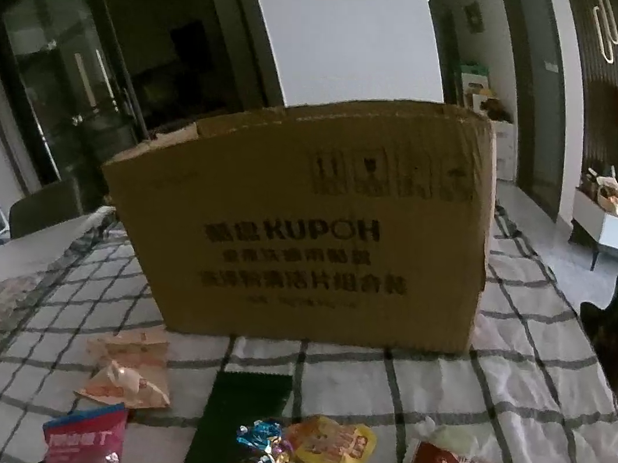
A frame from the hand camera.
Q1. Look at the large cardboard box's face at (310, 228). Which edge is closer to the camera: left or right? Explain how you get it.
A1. Normal (right, down, forward): (-0.21, 0.44, -0.87)
Result: right

